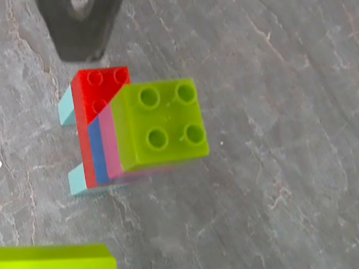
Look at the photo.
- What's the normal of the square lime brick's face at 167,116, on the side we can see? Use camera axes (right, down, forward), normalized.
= x=0.42, y=-0.20, z=-0.89
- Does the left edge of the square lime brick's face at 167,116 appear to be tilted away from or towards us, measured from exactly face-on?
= towards
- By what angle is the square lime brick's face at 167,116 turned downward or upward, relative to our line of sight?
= 15° up
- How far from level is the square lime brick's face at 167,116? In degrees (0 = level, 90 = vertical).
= 6°
